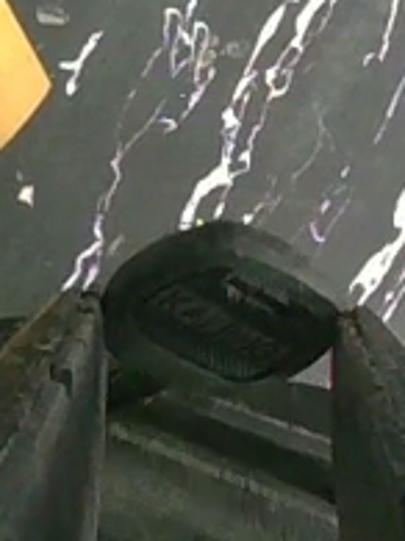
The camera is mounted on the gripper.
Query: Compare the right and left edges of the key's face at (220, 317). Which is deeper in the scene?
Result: Left.
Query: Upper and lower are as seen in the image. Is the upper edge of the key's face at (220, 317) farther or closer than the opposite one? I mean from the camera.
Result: Closer.
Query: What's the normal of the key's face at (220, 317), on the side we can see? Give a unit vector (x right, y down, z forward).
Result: [-0.15, 0.71, -0.68]
